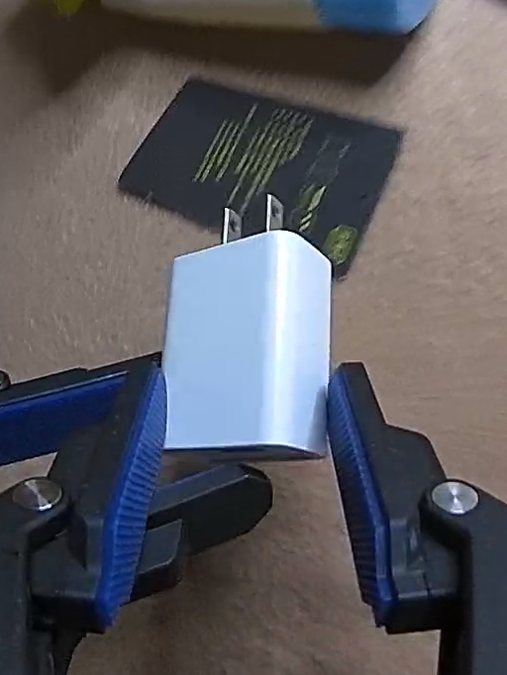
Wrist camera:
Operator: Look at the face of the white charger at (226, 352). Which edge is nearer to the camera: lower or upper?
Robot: The lower edge.
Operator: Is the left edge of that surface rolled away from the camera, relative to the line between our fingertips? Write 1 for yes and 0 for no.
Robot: 1
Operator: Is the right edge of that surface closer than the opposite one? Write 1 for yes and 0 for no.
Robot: 1
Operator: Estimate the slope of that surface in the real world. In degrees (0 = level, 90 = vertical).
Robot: 10°.
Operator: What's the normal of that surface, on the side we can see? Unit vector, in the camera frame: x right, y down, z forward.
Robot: x=-0.53, y=-0.29, z=-0.80
